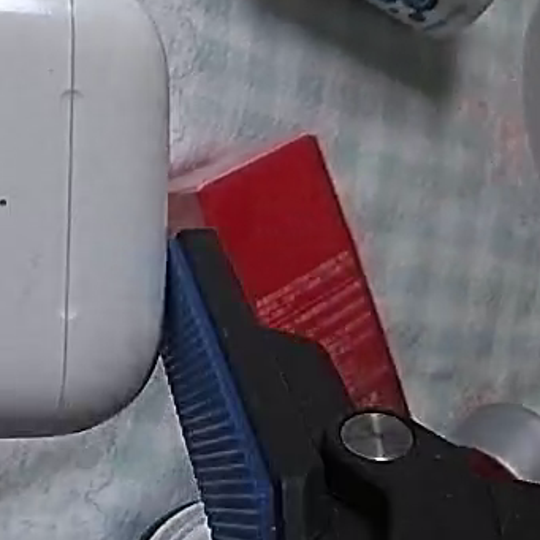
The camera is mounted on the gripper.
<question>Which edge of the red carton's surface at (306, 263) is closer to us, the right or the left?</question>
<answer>The left edge</answer>
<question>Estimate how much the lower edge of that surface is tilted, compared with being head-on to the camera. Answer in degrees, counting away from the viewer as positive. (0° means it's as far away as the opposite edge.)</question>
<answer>1</answer>
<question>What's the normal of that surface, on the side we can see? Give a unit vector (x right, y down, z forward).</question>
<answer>[0.53, 0.02, -0.85]</answer>
